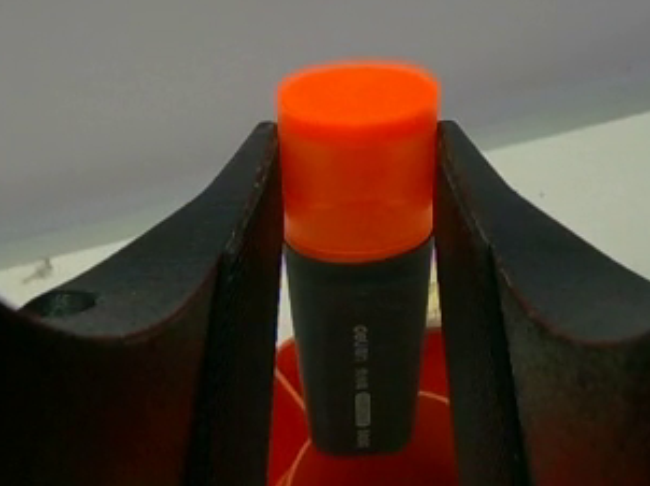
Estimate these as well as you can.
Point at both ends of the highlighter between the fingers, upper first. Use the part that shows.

x=361, y=63 and x=359, y=454

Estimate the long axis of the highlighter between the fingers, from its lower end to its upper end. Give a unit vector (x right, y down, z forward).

[-0.02, -0.78, -0.63]

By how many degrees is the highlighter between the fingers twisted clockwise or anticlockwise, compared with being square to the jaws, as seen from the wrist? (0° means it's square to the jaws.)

0 degrees

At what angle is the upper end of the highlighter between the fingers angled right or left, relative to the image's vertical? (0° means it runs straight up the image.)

0 degrees

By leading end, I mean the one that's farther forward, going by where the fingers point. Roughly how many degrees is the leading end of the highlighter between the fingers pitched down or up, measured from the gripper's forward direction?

64 degrees up

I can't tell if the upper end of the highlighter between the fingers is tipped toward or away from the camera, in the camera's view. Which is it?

Toward the camera

